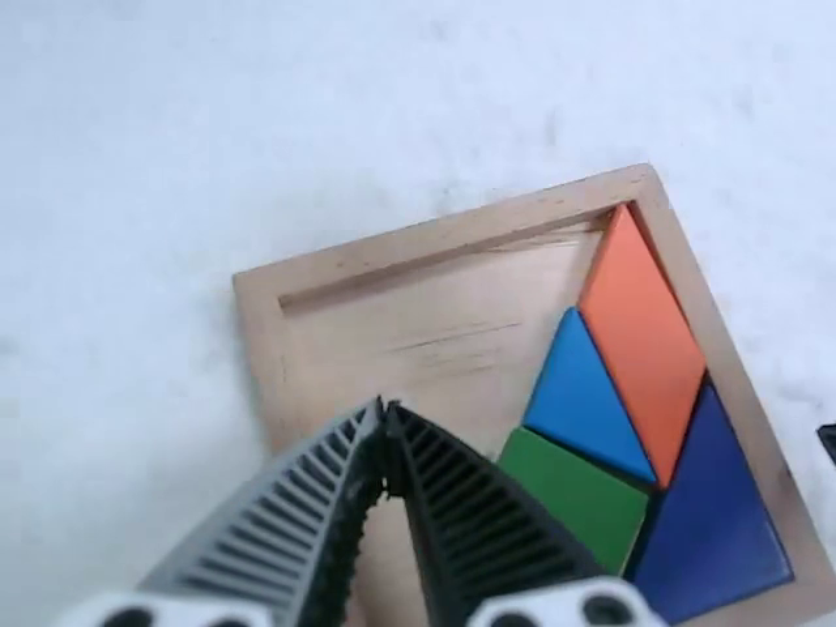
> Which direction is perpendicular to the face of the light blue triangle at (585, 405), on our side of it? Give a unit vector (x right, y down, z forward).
[0.01, -0.28, -0.96]
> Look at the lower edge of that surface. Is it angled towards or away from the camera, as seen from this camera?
towards
